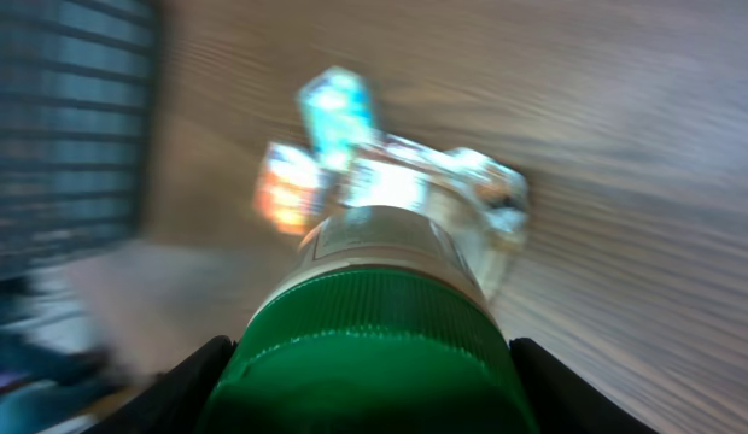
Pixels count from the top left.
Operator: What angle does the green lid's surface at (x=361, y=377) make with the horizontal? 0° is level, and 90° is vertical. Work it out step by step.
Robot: Normal (right, down, forward): x=-0.04, y=0.20, z=-0.98
Up: x=-0.56, y=0.09, z=-0.82
Result: 32 degrees.
